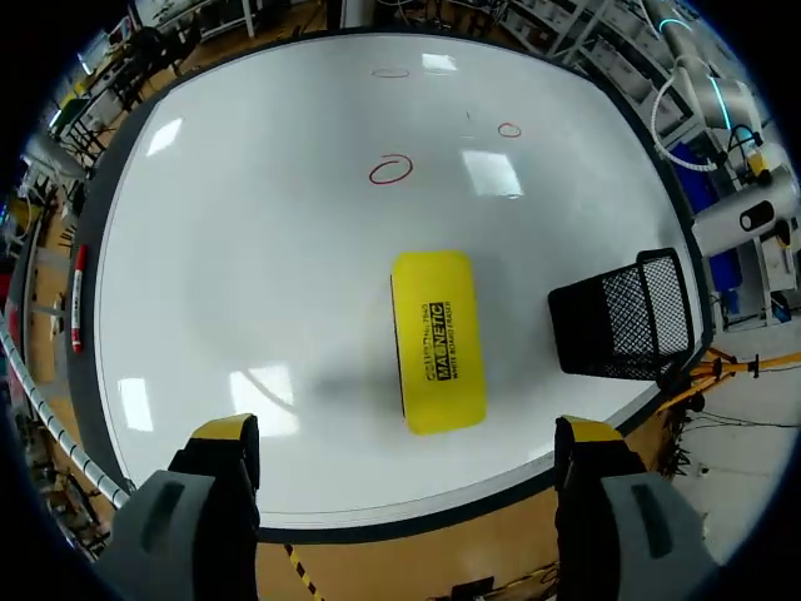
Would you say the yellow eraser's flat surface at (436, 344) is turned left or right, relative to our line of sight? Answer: right
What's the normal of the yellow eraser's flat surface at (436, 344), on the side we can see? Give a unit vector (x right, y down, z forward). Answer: (0.07, -0.18, -0.98)
